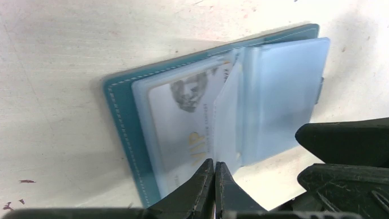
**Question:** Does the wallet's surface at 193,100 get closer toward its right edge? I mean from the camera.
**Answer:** No

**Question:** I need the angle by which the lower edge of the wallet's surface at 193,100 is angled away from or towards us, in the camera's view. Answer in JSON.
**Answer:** {"direction": "away", "degrees": 23}

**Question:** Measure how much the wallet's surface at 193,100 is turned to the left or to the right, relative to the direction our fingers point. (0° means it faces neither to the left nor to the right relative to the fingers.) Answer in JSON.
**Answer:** {"direction": "right", "degrees": 34}

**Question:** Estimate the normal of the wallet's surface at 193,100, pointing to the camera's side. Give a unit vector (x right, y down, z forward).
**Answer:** (0.44, 0.38, -0.81)

